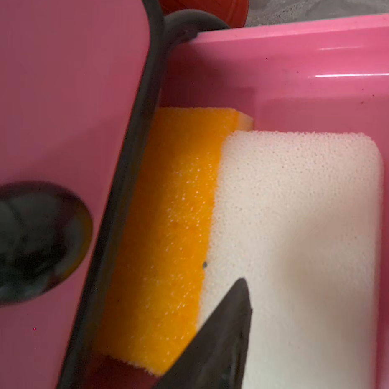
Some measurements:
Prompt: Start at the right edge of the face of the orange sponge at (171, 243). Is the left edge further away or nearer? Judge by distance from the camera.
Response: further away

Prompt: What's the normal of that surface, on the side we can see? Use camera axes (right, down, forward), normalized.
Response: [-0.63, -0.02, -0.78]

